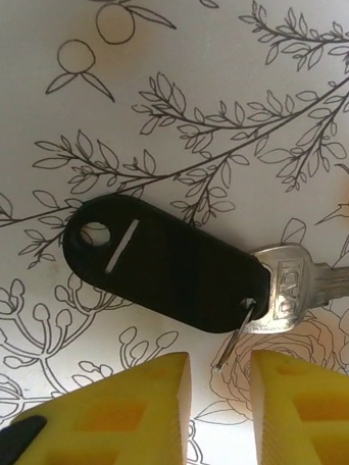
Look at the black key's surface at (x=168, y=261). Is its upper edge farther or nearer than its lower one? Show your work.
Normal (right, down, forward): (0.09, 0.36, -0.93)
Result: Nearer.

